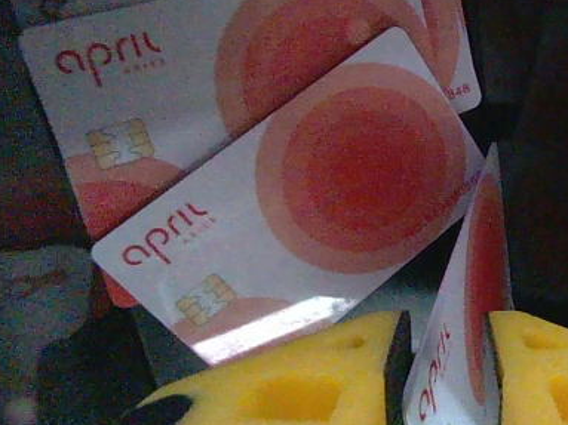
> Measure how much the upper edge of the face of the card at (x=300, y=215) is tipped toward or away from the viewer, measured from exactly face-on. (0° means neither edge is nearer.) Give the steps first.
Normal (right, down, forward): [0.14, 0.30, -0.94]
Result: Toward the viewer by 18°.
